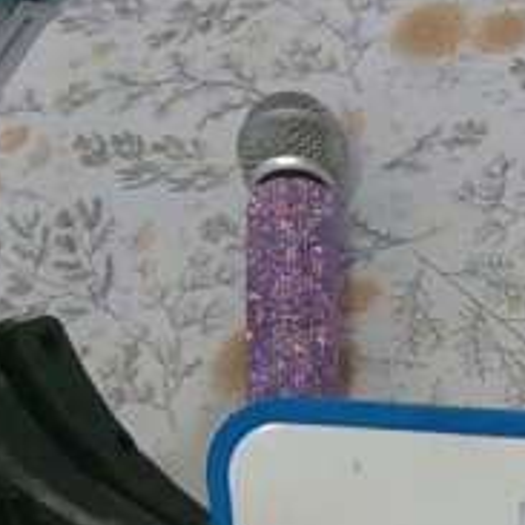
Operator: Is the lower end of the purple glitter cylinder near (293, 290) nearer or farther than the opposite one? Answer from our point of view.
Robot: nearer
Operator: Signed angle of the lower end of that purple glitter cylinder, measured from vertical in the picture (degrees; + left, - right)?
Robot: -3
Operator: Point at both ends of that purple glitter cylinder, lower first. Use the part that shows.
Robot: (298, 400) and (288, 175)
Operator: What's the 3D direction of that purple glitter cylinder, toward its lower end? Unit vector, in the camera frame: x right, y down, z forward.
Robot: x=0.01, y=0.80, z=-0.60
